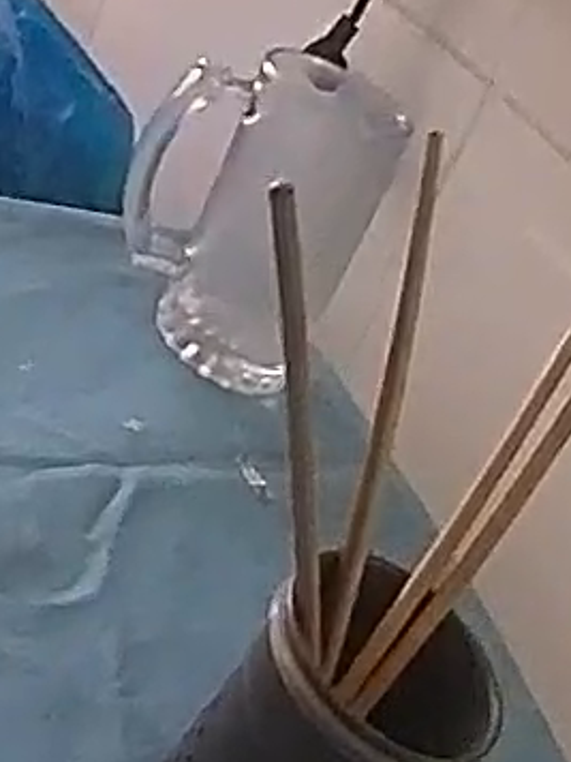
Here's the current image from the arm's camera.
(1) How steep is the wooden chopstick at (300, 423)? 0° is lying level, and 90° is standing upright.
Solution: 57 degrees
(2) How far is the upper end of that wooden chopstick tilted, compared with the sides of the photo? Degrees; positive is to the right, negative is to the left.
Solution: -3
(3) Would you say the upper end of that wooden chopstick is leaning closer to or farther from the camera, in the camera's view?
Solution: closer
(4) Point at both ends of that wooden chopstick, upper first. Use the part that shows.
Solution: (277, 182) and (304, 665)
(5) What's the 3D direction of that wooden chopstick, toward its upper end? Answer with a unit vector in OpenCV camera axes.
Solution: [-0.07, -0.92, -0.38]
